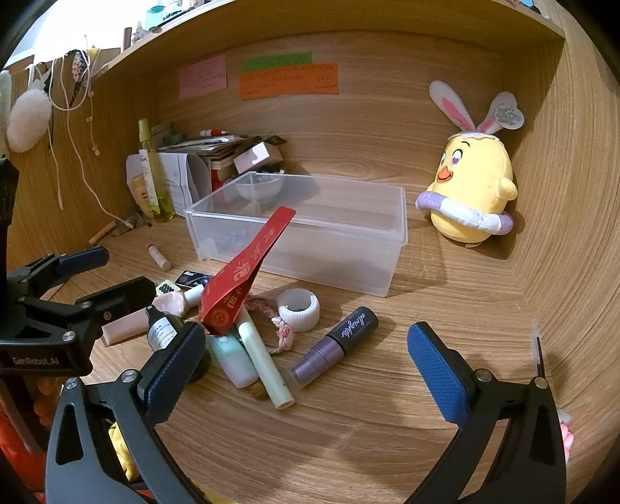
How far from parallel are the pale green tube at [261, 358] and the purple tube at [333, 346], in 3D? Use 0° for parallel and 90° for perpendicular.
77°

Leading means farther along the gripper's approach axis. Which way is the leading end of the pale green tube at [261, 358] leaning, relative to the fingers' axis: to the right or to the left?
left

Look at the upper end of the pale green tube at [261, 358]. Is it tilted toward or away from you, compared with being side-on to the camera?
away

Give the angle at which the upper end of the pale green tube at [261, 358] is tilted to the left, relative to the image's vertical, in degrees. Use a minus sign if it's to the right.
26

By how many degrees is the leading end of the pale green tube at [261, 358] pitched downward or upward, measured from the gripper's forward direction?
up by 24°

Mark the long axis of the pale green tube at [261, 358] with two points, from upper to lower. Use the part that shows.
[238, 307] and [286, 407]

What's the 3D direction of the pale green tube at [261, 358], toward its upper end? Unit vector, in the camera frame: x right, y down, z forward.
x=-0.49, y=-0.53, z=0.69

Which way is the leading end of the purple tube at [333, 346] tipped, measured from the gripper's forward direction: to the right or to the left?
right

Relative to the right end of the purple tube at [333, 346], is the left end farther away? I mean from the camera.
nope

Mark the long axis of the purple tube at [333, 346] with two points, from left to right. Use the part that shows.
[293, 380] and [371, 310]

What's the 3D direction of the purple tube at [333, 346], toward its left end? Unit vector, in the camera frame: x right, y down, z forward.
x=-0.74, y=0.49, z=-0.47

